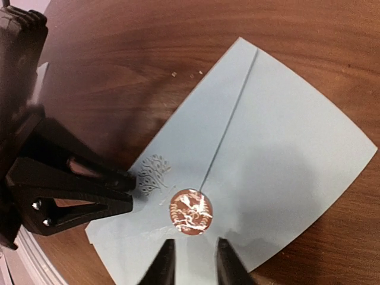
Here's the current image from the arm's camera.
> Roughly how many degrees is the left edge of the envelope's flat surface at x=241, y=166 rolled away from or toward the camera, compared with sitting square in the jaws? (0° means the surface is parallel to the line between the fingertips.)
25 degrees away
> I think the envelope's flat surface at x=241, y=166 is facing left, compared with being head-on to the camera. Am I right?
yes
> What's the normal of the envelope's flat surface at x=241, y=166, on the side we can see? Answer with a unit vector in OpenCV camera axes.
(-0.46, -0.13, -0.88)
